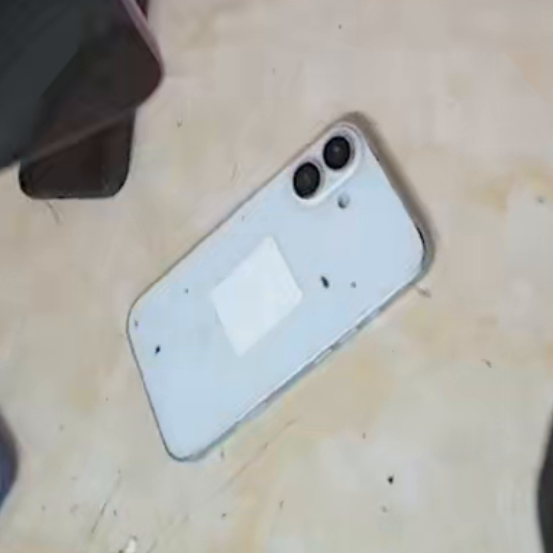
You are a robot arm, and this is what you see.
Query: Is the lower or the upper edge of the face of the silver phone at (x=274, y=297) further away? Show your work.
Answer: Normal (right, down, forward): (-0.58, -0.14, -0.81)
Result: The upper edge
